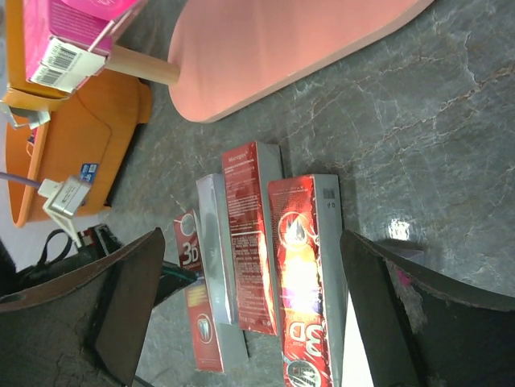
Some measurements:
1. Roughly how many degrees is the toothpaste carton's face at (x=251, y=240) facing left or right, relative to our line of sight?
46° left
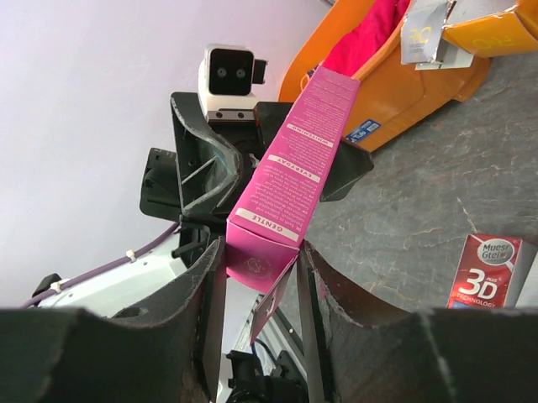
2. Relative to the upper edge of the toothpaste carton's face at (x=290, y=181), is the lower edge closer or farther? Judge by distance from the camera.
Closer
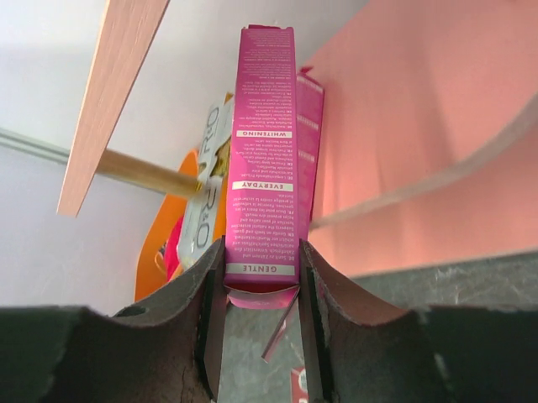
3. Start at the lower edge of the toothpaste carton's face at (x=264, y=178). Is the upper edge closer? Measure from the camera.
No
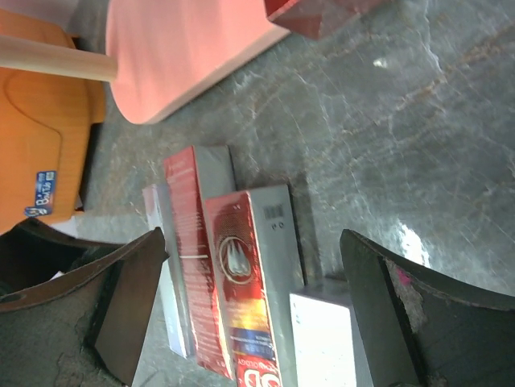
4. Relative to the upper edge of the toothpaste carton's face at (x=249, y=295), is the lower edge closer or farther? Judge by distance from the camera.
Farther
